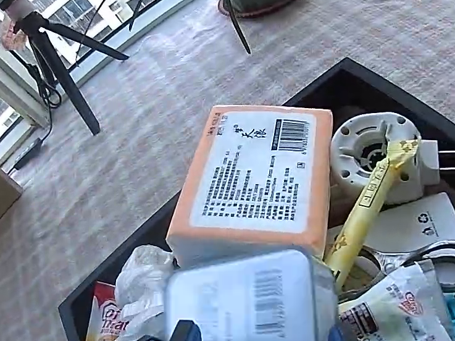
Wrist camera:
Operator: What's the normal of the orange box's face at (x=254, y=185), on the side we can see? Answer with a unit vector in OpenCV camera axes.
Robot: [-0.18, -0.68, -0.72]
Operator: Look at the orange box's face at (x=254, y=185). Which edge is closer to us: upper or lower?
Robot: lower
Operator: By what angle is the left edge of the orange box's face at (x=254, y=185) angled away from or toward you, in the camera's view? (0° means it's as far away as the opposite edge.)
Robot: away by 9°
